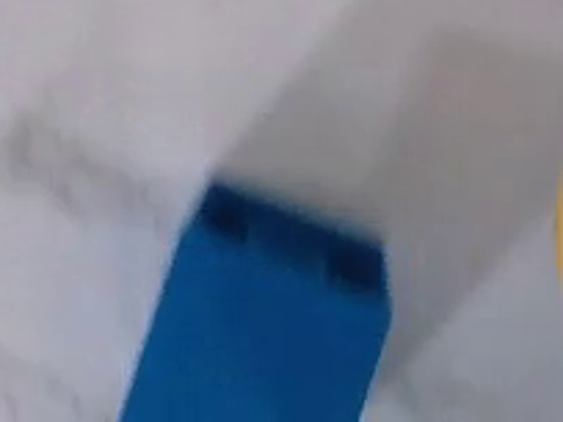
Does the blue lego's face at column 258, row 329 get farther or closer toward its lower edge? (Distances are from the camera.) Farther
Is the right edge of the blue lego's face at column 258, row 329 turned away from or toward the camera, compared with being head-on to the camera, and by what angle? Toward by 6°
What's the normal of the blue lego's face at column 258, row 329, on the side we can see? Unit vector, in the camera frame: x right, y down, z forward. (-0.08, 0.23, -0.97)
